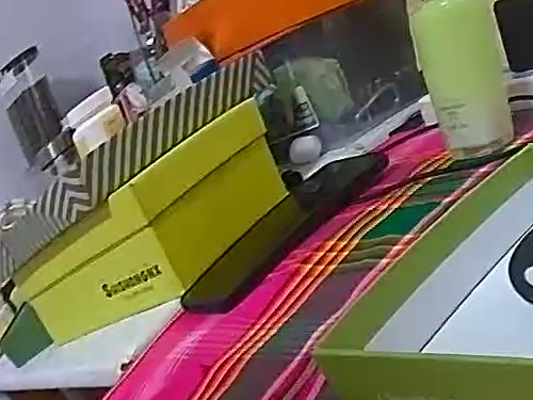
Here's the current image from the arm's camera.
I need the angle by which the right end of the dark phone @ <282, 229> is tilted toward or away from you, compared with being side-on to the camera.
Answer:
23° away
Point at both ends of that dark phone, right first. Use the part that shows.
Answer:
<381, 149> and <190, 317>
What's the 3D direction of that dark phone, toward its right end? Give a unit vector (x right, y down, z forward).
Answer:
[0.73, -0.56, 0.39]
